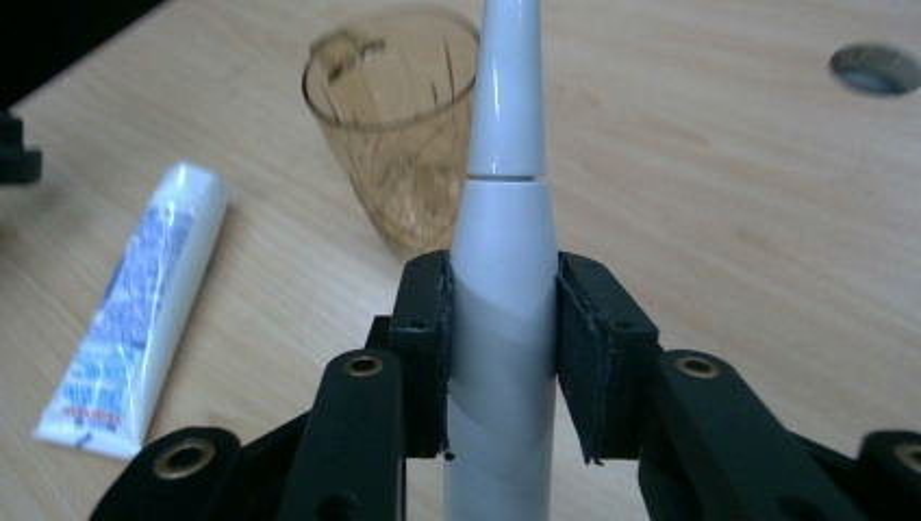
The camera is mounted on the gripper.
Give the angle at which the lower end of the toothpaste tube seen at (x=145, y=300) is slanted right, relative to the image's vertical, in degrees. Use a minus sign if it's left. -22
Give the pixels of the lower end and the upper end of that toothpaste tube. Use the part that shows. (x=82, y=455) and (x=198, y=168)
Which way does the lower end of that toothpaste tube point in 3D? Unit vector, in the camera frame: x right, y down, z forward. x=-0.20, y=0.94, z=-0.29
